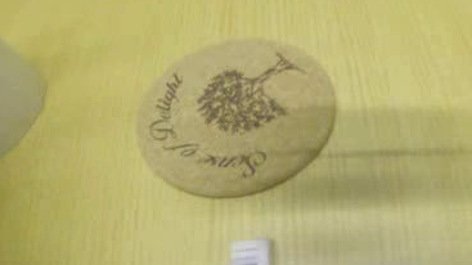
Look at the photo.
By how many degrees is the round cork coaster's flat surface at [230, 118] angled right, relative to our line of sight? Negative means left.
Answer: -14
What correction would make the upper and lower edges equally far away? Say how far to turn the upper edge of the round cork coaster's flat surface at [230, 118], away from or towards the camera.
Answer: Turn it 33 deg towards the camera
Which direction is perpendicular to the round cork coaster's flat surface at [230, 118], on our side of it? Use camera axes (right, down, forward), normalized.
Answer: x=-0.19, y=-0.51, z=-0.84
